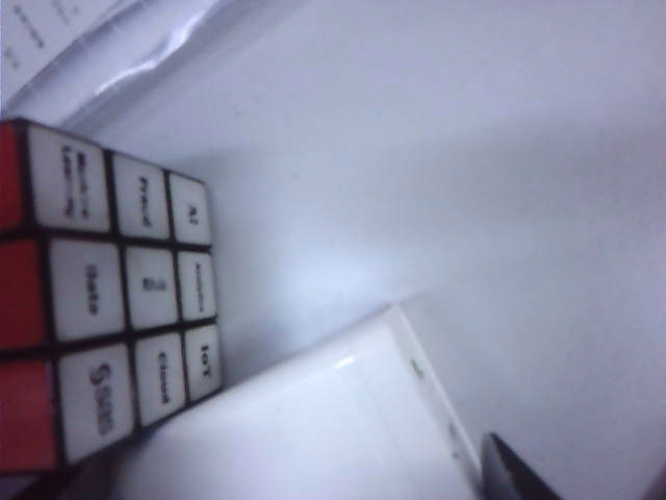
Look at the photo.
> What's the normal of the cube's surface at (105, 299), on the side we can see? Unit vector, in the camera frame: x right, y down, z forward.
[0.96, -0.13, -0.24]
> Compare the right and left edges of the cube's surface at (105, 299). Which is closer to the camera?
left
